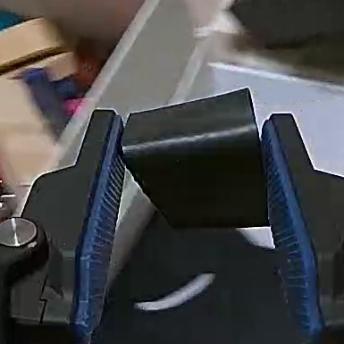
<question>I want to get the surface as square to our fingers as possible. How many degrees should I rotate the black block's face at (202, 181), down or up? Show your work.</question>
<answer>Normal (right, down, forward): [0.02, 0.81, -0.58]
Fingers: [0.03, -0.56, 0.83]
Result: turn it up by 20°</answer>
